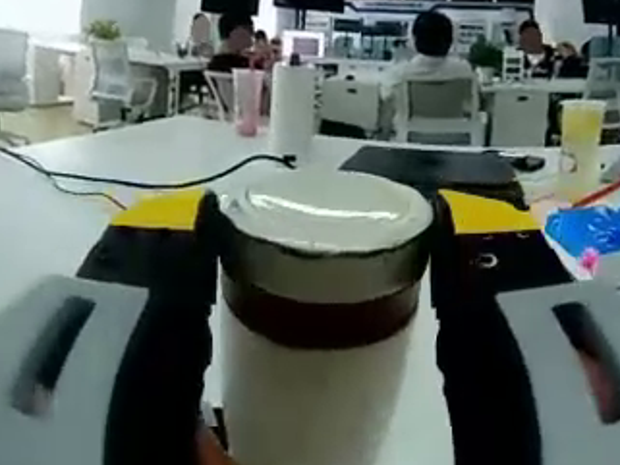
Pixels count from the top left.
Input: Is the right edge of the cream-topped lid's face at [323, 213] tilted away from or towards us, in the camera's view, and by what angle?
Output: 3 deg away
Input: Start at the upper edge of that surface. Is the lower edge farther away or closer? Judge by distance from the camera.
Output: Closer
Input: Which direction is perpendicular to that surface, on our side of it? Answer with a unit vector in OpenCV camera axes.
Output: x=0.02, y=-0.76, z=-0.65
